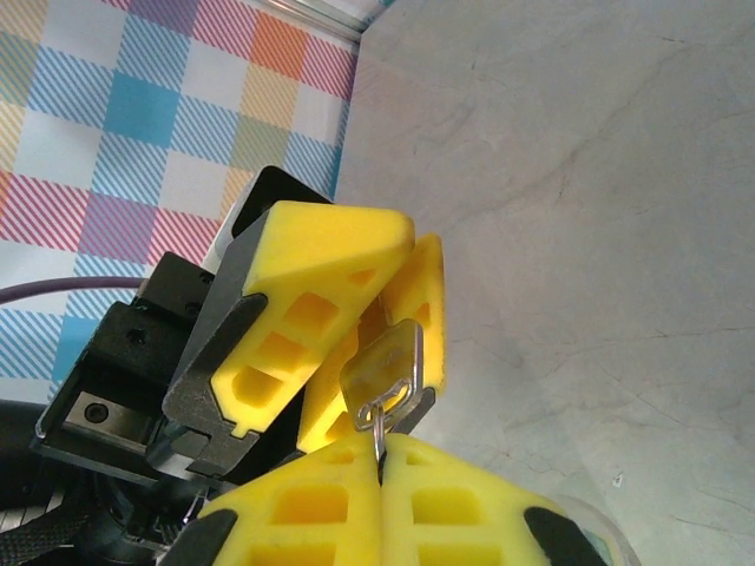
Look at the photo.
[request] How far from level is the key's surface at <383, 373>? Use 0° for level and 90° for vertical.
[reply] 19°
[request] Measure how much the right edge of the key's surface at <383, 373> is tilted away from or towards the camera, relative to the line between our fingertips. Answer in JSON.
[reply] {"direction": "towards", "degrees": 41}
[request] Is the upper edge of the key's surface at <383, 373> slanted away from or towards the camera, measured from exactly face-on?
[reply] away
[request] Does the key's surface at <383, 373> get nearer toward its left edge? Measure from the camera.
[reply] no
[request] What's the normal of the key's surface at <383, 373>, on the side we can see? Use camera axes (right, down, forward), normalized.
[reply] x=-0.66, y=-0.37, z=-0.65
